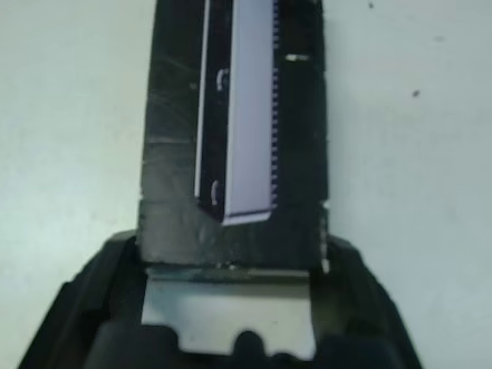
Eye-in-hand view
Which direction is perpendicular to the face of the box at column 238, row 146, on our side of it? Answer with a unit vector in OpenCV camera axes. (0.04, -0.38, -0.92)
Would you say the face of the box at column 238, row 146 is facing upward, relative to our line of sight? Yes
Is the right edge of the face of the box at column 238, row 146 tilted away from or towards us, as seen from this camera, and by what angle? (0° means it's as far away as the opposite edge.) 1 degree away from us
